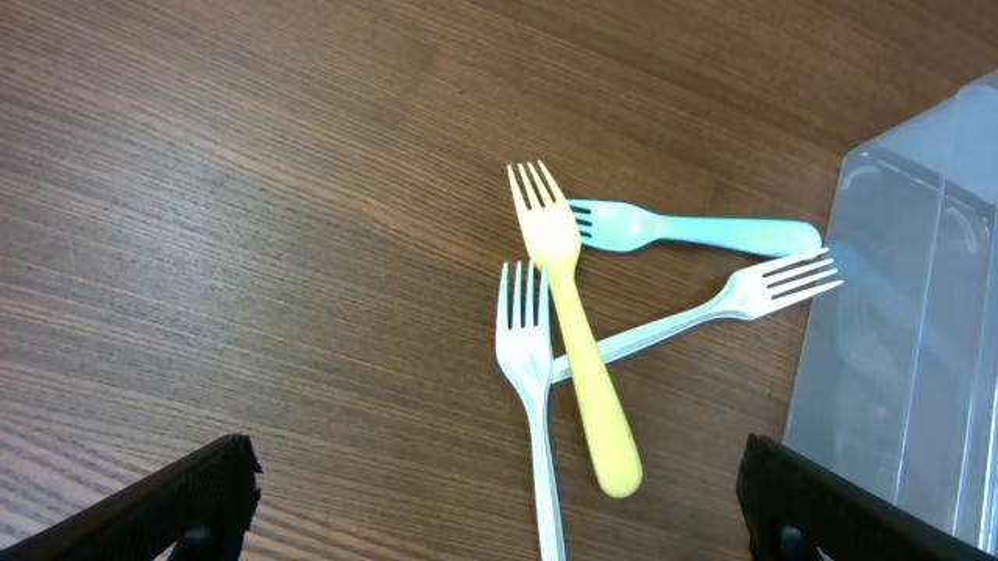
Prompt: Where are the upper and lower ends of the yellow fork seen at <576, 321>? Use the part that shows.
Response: <529, 159> and <625, 496>

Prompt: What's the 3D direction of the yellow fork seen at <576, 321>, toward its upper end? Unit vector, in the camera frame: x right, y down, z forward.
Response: x=-0.27, y=-0.96, z=0.05

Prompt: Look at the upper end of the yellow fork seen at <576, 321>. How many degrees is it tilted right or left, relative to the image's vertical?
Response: left by 16 degrees

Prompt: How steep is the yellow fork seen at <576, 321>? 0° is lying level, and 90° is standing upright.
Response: 4 degrees

